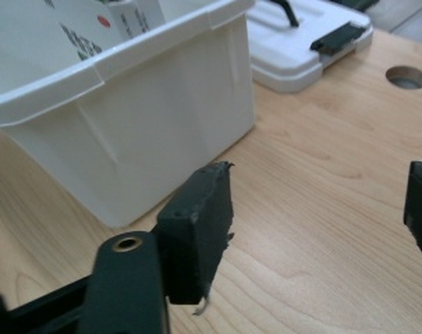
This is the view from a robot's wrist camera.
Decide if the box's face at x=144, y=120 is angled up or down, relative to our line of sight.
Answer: down
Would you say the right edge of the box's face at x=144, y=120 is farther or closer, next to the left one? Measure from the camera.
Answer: farther
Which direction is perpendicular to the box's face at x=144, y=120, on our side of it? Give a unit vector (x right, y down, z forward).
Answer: [0.66, 0.52, -0.54]
